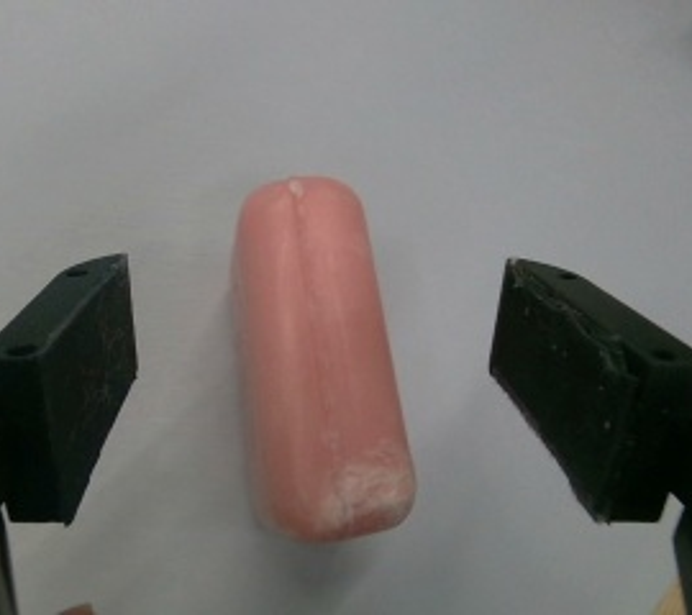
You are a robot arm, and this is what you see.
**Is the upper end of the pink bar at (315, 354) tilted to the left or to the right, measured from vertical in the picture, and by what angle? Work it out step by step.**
Ends: upper (291, 179); lower (340, 539)
Result: 8 degrees to the left.

